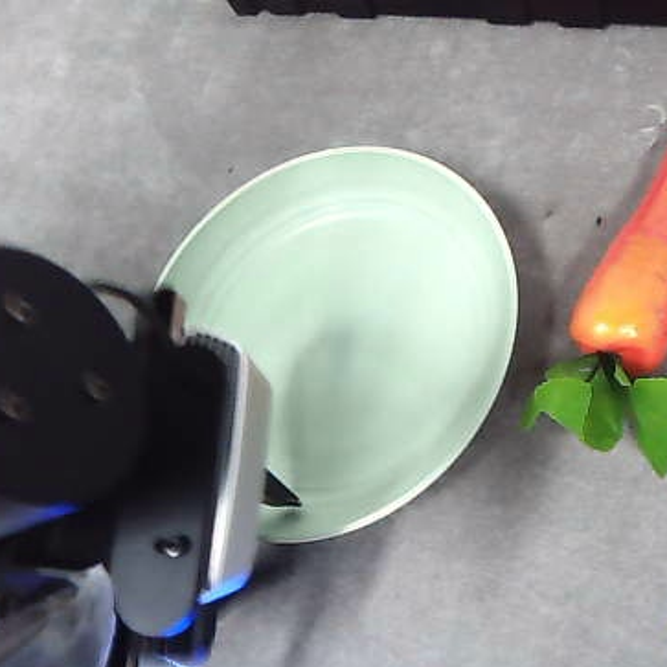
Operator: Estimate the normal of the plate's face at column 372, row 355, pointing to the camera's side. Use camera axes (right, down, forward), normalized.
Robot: (-0.43, -0.39, -0.81)
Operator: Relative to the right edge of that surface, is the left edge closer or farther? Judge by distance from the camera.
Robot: farther
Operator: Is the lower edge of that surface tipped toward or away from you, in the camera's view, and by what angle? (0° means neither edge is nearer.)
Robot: 24 degrees toward
